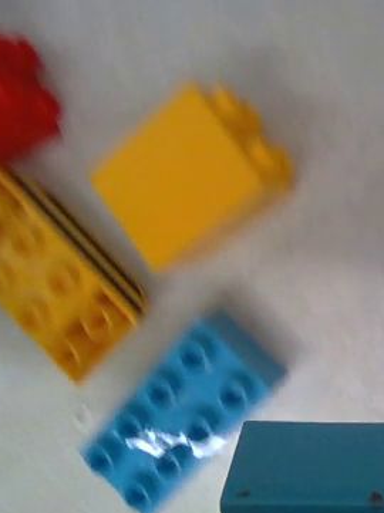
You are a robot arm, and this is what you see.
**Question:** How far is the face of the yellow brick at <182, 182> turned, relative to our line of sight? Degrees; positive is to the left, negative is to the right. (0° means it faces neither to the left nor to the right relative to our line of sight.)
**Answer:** 24

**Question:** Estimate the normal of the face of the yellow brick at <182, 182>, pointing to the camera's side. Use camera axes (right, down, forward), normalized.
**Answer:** (-0.40, 0.07, -0.91)

